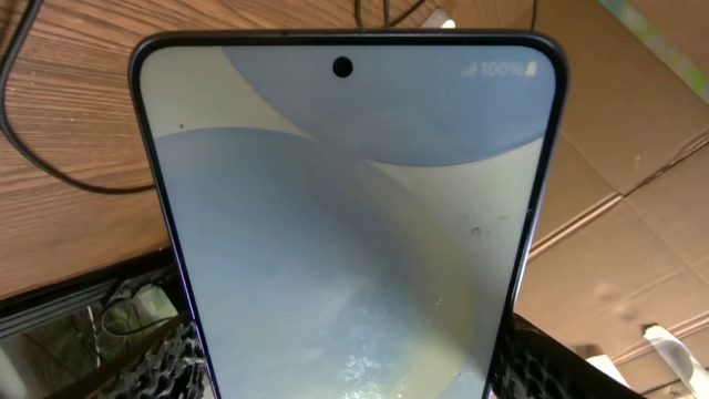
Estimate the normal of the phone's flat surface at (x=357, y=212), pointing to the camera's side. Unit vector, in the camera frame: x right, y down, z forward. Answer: (-0.06, 0.43, -0.90)
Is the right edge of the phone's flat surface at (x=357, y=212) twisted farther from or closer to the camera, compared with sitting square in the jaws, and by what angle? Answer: Closer by 3°.
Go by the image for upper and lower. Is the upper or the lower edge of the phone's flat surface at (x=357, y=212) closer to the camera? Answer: Upper.
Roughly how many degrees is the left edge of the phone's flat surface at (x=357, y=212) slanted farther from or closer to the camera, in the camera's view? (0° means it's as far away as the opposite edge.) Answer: Farther by 4°.
